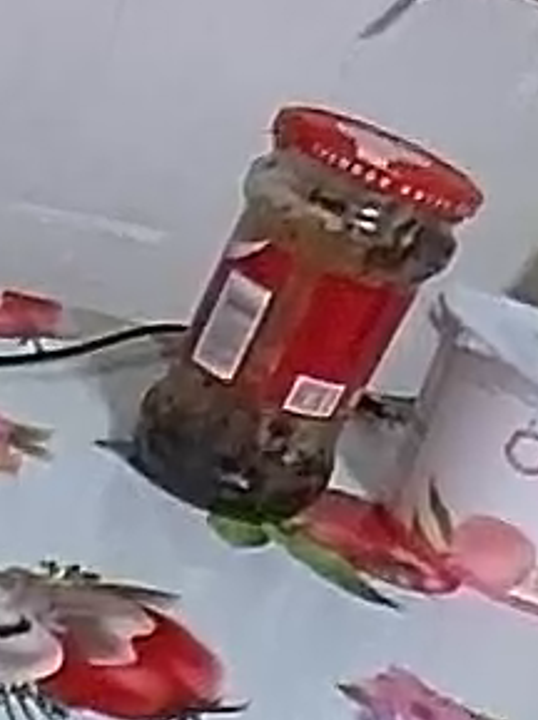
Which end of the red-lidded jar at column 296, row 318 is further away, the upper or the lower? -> lower
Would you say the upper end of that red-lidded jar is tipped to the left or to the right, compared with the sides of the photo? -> right
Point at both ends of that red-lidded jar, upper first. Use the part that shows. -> column 394, row 135 and column 201, row 505
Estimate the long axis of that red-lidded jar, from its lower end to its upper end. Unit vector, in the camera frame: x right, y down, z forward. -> [0.41, -0.86, -0.30]
